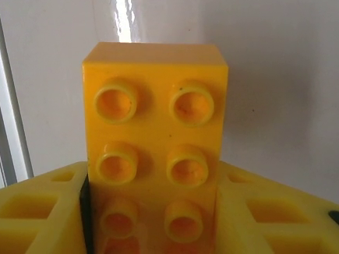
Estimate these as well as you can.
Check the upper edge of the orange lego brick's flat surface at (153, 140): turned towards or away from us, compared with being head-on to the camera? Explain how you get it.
Normal (right, down, forward): (0.04, 0.42, -0.91)
Result: towards
